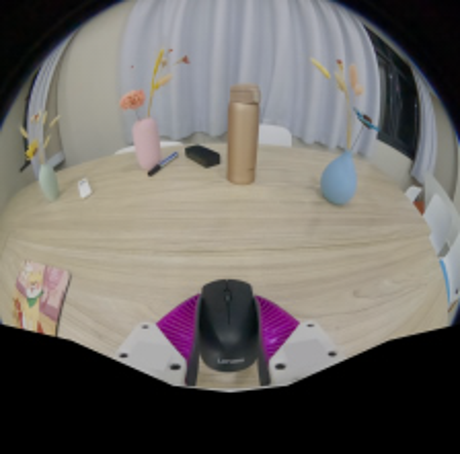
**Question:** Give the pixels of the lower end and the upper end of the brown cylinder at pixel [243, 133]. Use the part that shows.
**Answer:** [240, 184] and [245, 84]

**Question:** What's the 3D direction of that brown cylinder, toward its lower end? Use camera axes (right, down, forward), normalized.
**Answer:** (-0.02, 0.74, 0.67)

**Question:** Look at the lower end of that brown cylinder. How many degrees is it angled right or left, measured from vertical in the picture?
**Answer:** 3 deg left.

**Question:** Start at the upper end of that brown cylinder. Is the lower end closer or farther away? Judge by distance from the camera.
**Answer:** Farther away.

